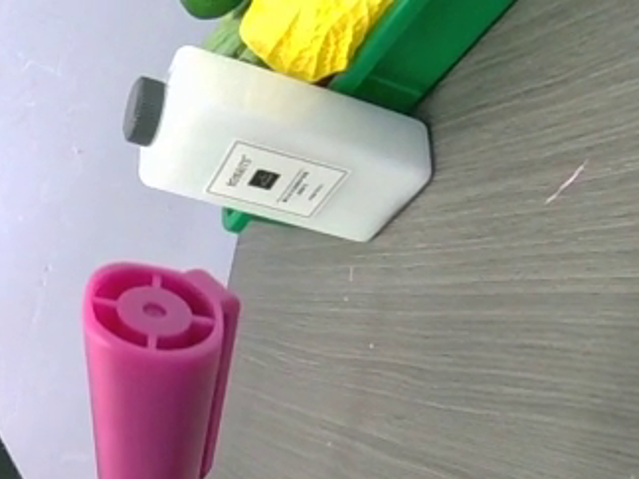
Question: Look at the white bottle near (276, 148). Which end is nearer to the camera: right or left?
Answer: left

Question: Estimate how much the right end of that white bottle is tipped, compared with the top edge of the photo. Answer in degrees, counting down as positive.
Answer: 15

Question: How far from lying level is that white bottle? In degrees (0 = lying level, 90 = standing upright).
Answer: 89 deg

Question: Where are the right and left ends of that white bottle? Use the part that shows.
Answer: (425, 190) and (127, 107)

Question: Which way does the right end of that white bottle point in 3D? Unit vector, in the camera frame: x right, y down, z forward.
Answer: x=0.88, y=0.23, z=0.42

